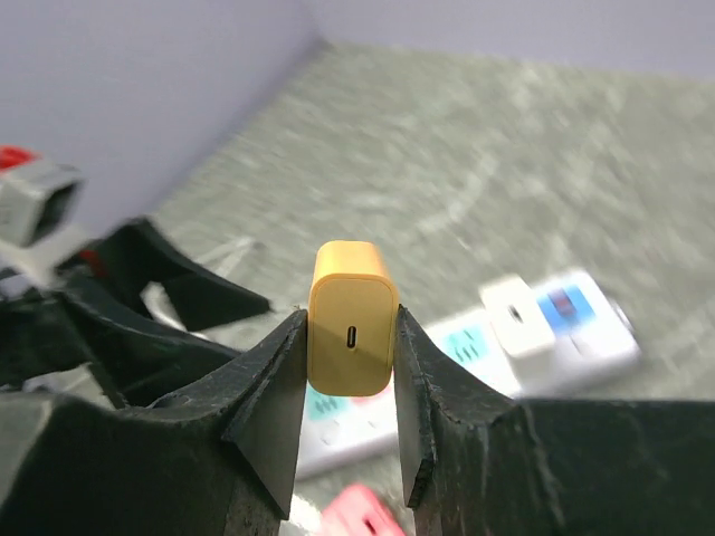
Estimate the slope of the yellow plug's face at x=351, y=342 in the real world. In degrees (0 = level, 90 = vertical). 54 degrees
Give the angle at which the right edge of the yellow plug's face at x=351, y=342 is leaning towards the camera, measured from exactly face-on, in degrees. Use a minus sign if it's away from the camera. -1
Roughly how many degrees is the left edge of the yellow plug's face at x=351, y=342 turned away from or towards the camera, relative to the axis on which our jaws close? 3 degrees towards
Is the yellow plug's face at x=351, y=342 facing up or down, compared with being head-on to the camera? down
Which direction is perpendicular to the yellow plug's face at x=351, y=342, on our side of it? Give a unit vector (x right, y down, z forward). [0.03, 0.22, -0.98]
